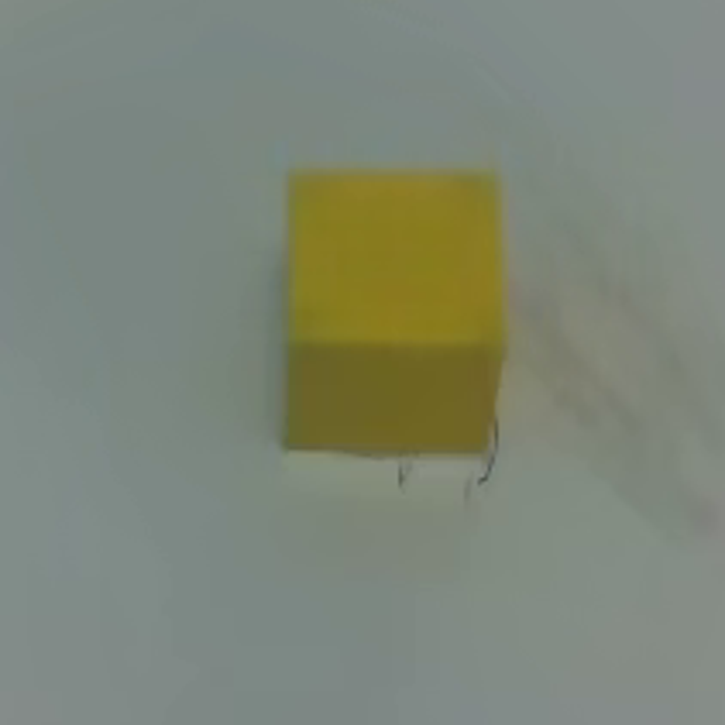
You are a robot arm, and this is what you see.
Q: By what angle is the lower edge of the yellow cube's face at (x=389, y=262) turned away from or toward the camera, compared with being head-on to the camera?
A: 36 degrees toward
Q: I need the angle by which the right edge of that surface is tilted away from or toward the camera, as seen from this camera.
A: 3 degrees away
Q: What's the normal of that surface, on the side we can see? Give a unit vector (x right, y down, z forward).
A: [0.03, -0.54, -0.84]
